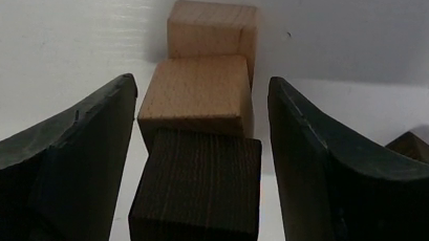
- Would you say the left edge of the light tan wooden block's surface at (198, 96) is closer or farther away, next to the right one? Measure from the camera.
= Farther away.
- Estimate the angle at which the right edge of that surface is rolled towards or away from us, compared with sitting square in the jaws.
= 7° towards.
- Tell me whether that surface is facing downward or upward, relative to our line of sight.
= Up.
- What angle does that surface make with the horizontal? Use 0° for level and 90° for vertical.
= 89°.
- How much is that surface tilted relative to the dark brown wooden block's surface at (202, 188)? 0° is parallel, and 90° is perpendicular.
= 9°.
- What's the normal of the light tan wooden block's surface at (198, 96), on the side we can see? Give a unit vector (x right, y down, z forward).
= [-0.12, -0.72, -0.69]
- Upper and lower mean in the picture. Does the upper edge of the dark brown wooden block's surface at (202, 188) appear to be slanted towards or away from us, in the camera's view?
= Away.
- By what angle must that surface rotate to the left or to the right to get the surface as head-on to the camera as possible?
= Turn it 1° left.
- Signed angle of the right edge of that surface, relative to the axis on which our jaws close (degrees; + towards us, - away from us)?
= -2
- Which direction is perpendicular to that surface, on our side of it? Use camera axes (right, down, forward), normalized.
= [0.03, -0.70, -0.72]
